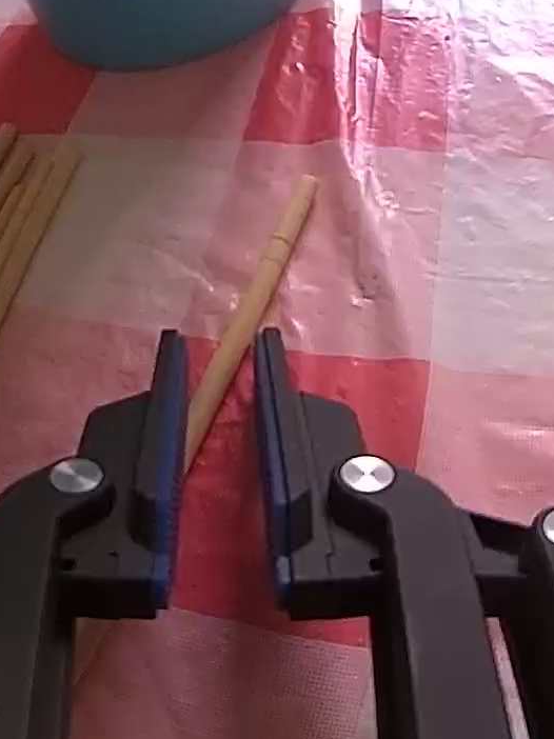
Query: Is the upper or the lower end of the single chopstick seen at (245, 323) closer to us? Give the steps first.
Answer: Ends: upper (314, 177); lower (173, 467)
Axis, lower to upper (right, down, forward): [0.38, -0.86, 0.33]
Result: Lower
